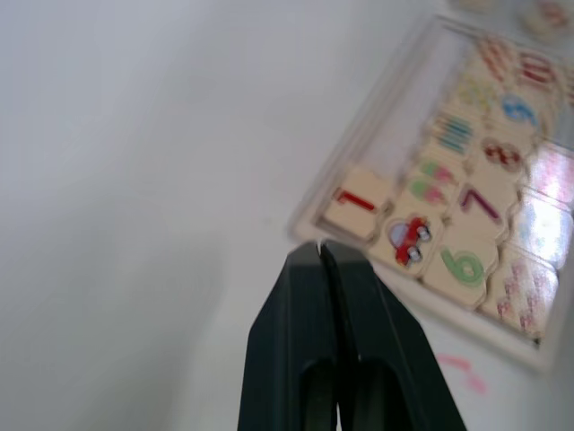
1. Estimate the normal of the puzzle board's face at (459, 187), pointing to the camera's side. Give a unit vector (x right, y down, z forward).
x=0.00, y=-0.42, z=-0.91
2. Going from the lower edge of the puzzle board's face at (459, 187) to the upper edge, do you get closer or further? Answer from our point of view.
further
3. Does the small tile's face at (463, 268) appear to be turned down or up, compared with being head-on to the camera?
up
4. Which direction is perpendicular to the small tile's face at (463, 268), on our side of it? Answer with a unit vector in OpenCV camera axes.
x=0.01, y=-0.39, z=-0.92
